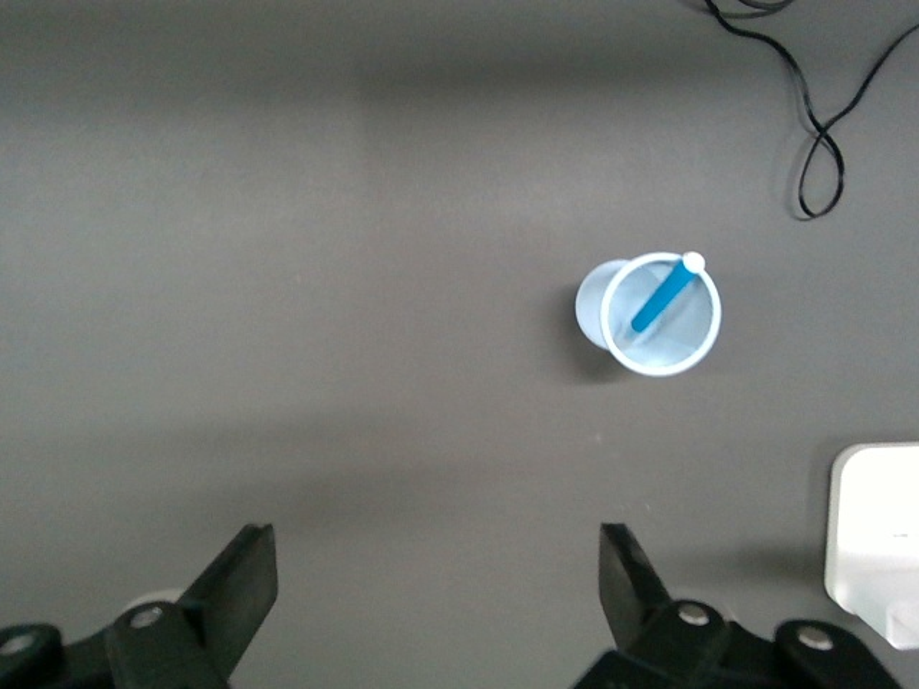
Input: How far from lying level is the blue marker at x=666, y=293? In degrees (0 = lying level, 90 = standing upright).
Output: 53 deg
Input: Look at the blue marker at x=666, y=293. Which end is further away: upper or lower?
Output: The lower end
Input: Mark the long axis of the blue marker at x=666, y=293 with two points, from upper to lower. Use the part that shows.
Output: x=700, y=255 and x=633, y=329
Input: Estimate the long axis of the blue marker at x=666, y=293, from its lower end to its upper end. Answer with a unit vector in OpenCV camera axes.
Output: (0.16, -0.46, -0.87)
